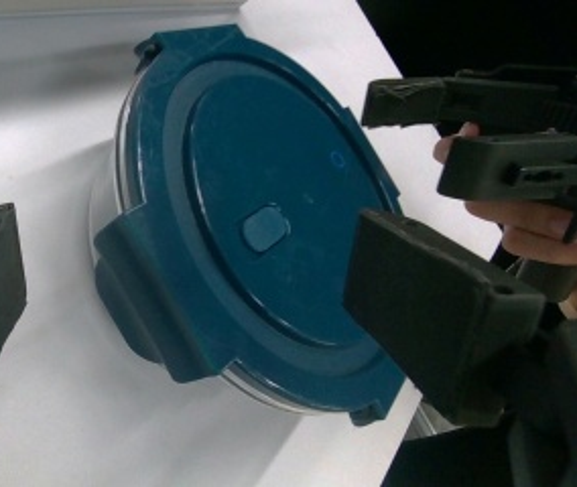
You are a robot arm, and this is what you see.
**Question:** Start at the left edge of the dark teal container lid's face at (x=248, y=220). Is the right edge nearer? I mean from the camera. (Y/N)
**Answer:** N

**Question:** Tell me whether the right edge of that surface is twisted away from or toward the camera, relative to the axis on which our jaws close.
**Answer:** away

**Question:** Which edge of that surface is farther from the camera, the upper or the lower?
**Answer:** the upper edge

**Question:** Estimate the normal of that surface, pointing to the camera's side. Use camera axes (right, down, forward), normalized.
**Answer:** (0.73, -0.32, -0.60)

